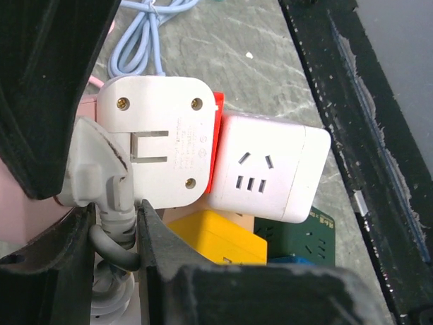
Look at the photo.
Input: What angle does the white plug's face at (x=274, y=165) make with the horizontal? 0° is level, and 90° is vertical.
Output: 33 degrees
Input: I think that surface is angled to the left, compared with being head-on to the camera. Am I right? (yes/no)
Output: No
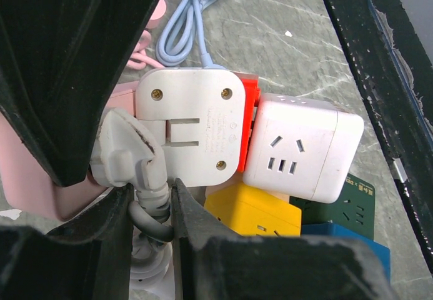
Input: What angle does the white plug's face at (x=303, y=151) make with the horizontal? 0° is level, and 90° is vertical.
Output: 39 degrees
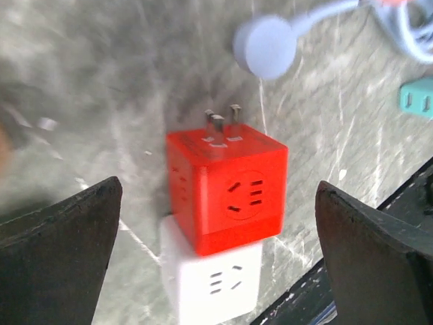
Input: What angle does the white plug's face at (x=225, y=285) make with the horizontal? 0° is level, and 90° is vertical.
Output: 1 degree
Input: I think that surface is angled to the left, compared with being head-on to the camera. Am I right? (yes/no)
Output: No
